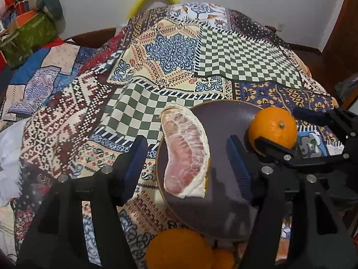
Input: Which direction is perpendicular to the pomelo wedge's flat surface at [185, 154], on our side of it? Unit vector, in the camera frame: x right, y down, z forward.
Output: x=0.01, y=-0.34, z=-0.94
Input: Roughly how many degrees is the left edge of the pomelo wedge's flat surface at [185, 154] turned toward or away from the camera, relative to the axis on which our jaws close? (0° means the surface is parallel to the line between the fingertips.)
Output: toward by 2 degrees
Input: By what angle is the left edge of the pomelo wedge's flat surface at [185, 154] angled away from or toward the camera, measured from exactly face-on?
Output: toward by 3 degrees
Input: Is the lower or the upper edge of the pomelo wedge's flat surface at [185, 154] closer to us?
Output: lower
